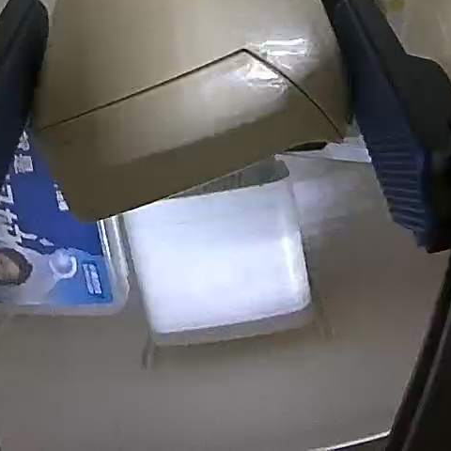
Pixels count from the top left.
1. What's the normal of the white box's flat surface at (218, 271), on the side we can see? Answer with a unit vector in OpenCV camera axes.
(0.02, 0.49, -0.87)
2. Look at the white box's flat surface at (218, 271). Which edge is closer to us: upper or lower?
Upper
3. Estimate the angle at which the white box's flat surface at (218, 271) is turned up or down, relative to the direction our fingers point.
23 deg up
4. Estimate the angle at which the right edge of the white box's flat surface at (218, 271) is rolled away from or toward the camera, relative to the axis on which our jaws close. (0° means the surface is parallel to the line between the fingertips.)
3 deg toward
